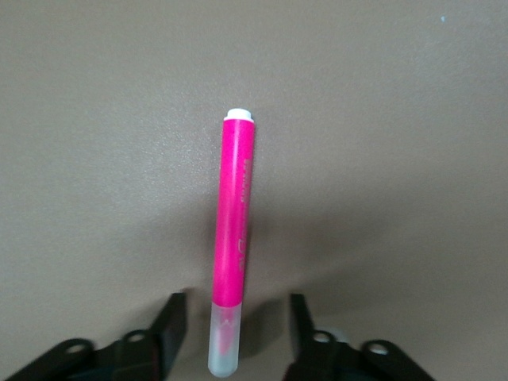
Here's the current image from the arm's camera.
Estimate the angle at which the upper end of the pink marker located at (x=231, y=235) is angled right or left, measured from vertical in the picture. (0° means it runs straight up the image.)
4 deg right
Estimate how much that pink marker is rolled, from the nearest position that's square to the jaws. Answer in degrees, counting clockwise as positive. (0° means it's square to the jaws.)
6
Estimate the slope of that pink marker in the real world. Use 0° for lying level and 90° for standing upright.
3 deg
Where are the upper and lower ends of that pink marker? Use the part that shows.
(x=240, y=109) and (x=221, y=376)
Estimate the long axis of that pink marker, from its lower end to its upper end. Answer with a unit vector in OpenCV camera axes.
x=0.08, y=-1.00, z=-0.06
